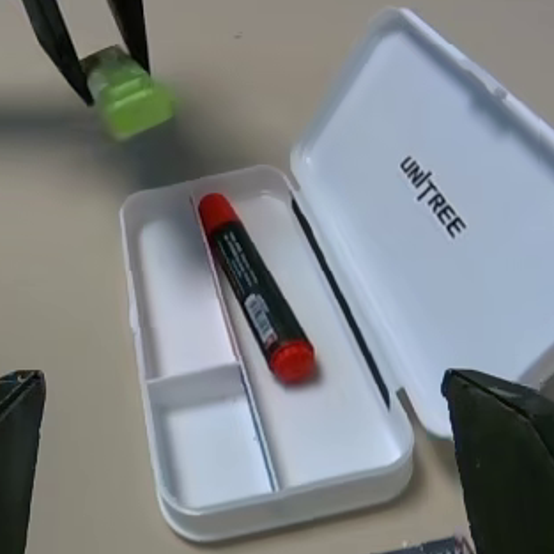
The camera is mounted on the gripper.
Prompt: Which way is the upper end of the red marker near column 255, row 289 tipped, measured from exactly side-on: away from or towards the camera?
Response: Away.

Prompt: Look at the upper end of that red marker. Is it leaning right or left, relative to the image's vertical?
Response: Left.

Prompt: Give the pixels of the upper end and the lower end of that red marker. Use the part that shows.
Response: column 206, row 196 and column 303, row 381

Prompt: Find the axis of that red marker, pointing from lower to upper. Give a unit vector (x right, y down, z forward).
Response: x=-0.33, y=-0.58, z=0.75

